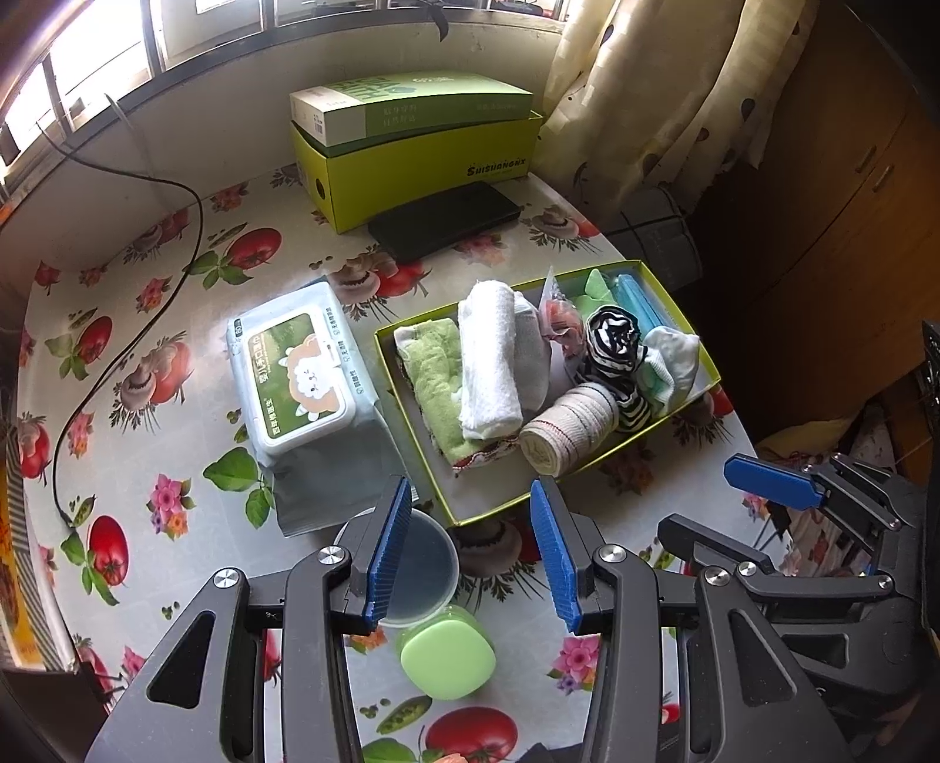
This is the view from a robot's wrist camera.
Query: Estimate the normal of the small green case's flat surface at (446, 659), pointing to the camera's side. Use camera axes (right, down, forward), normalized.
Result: x=0.13, y=-0.44, z=-0.89
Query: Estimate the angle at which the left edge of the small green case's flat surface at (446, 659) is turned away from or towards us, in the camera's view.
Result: 4° towards
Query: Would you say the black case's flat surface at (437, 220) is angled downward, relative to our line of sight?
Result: no
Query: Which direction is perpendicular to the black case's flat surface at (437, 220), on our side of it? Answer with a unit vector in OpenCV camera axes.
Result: x=0.12, y=-0.42, z=-0.90
